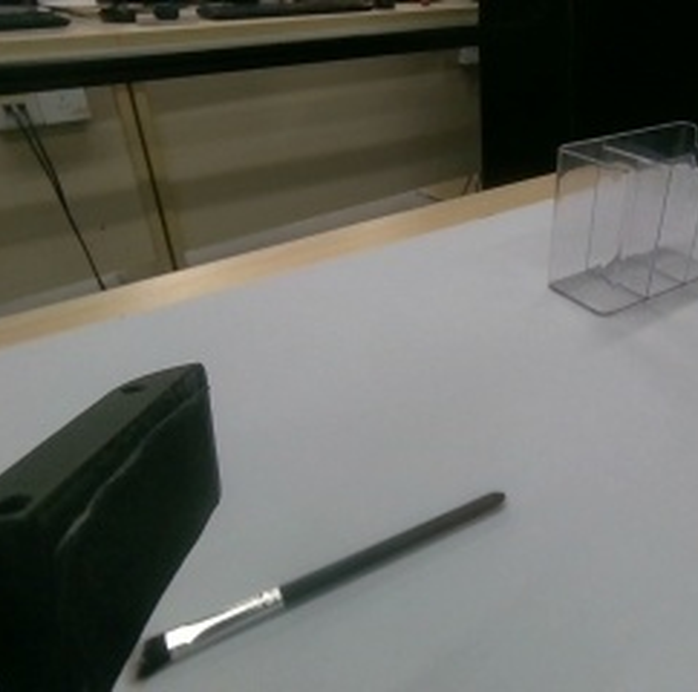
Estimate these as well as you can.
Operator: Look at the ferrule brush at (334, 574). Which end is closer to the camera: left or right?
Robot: left
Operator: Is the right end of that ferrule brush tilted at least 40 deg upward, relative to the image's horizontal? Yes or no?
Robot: no
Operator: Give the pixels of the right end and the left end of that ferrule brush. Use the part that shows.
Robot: (505, 496) and (133, 666)
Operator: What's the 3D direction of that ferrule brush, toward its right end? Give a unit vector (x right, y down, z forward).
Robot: (0.92, -0.29, 0.27)
